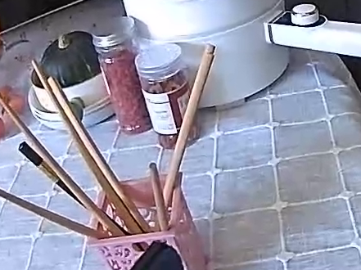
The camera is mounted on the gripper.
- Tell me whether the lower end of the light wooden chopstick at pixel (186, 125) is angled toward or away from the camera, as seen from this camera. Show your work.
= Ends: lower (164, 205); upper (212, 45)
Axis, upper to lower (right, down, forward): x=-0.29, y=0.94, z=0.20
Result: away
